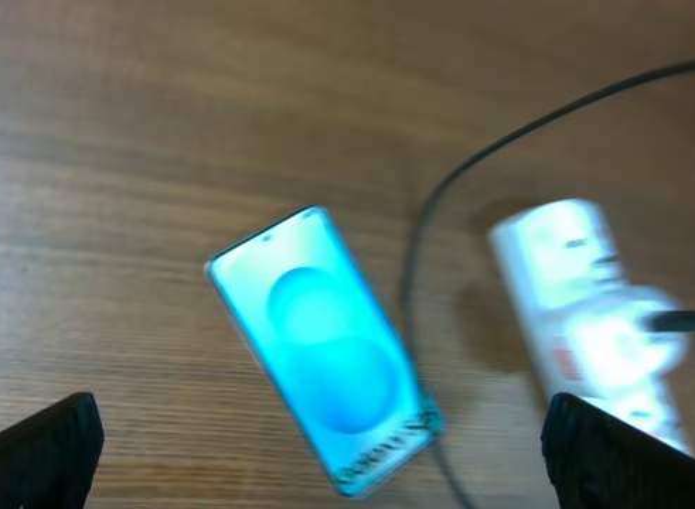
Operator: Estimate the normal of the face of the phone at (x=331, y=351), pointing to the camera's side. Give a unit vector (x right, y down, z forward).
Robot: (0.28, -0.13, -0.95)
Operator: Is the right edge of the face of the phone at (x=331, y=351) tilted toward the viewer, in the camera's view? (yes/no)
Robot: no
